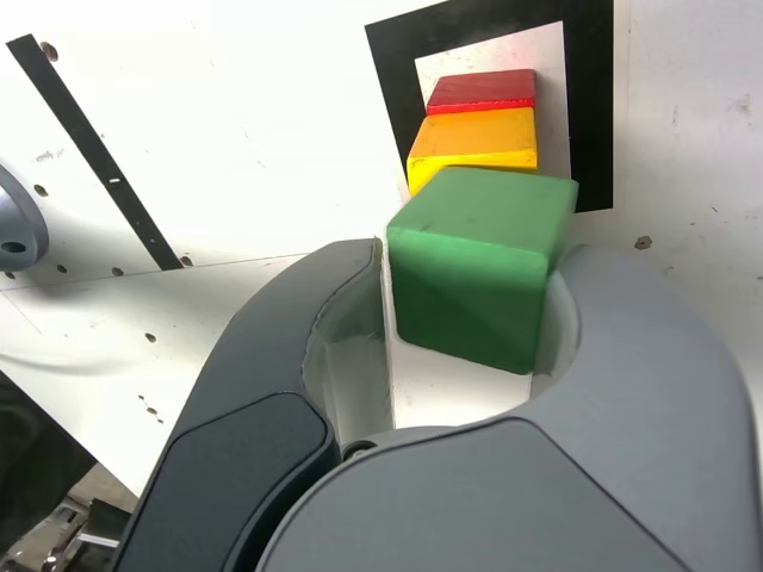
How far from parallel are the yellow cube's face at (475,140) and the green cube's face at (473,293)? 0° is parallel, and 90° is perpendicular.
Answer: 80 degrees
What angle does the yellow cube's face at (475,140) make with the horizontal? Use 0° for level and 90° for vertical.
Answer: 89 degrees
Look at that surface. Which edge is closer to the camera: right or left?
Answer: the right edge
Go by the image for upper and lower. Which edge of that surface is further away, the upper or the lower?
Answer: the upper edge
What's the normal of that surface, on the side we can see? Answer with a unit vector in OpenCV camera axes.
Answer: x=-0.17, y=-0.77, z=-0.61
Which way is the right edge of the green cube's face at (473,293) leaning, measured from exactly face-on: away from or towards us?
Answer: towards us
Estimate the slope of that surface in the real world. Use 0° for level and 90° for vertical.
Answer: 16 degrees
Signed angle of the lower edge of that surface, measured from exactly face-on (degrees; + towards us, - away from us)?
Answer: -31
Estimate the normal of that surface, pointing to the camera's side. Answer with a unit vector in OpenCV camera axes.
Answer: x=-0.45, y=0.48, z=-0.76
